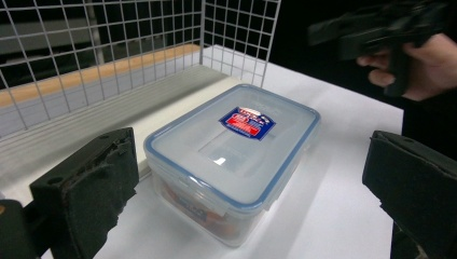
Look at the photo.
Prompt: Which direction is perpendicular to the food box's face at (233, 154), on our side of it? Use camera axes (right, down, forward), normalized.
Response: x=0.14, y=-0.79, z=-0.60

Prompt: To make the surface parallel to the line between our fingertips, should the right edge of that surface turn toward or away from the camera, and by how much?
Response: Turn it 8 deg toward the camera

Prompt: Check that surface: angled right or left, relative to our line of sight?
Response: Right

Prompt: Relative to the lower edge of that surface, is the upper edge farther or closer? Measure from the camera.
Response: Farther

